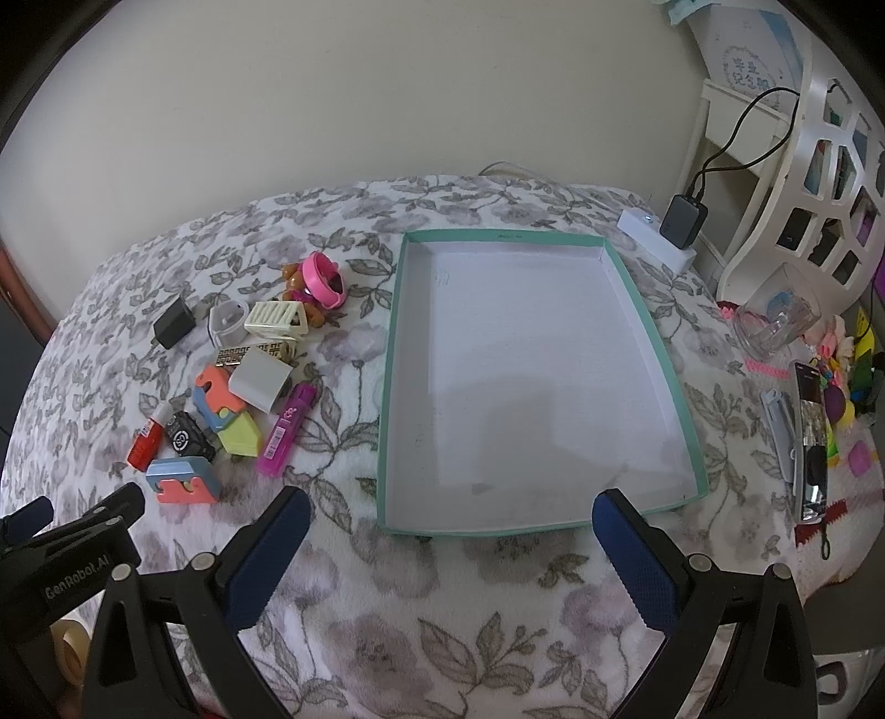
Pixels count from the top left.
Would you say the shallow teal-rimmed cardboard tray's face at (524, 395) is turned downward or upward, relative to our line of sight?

up

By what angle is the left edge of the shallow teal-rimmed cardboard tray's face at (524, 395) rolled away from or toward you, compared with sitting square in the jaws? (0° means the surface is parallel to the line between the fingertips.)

1° away

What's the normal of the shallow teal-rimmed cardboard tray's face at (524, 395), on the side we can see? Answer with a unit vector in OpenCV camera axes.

x=-0.03, y=-0.59, z=-0.81

